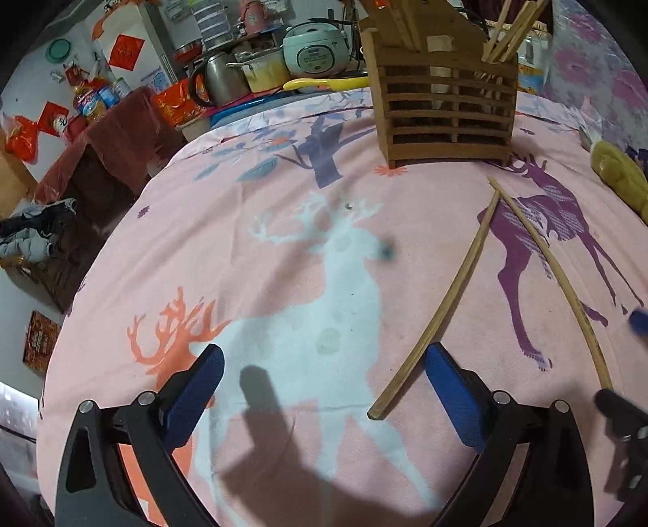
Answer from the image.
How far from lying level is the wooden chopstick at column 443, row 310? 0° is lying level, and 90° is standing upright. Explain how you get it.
Ends: upper column 498, row 191; lower column 369, row 418
Axis, lower to upper (right, down, forward): (0.65, -0.66, 0.39)
Up: (-0.18, -0.62, -0.76)
Result: 0 deg.

